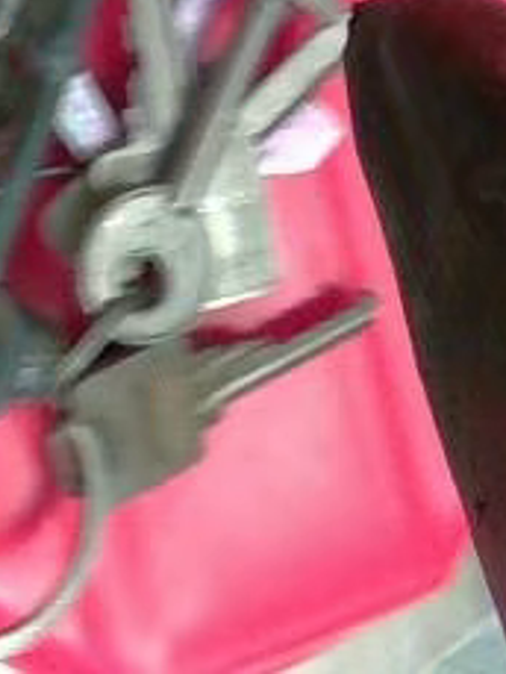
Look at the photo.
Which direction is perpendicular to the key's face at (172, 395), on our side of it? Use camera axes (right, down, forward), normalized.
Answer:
(0.54, 0.27, -0.80)
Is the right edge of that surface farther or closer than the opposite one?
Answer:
farther
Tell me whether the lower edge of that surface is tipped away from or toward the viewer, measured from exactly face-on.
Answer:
away from the viewer
